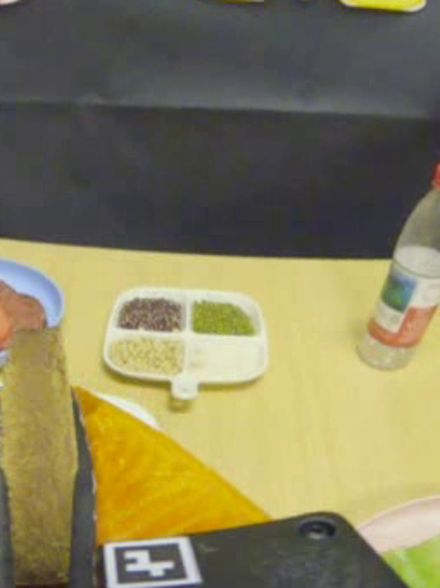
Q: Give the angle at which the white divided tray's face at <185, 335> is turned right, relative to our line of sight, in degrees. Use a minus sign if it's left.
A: 11
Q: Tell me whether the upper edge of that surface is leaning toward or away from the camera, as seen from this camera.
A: away from the camera
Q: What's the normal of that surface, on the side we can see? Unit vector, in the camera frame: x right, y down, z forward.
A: x=0.14, y=-0.80, z=-0.58
